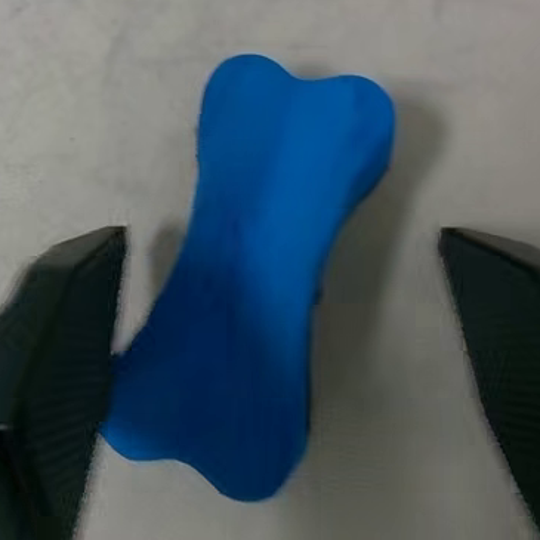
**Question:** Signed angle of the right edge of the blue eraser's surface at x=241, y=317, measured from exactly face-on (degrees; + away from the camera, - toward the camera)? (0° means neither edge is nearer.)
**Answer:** -7

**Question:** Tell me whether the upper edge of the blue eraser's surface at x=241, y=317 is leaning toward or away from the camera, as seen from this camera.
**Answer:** Away from the camera

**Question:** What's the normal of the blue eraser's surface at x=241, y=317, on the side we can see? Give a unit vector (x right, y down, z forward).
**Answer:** [-0.07, -0.28, -0.96]

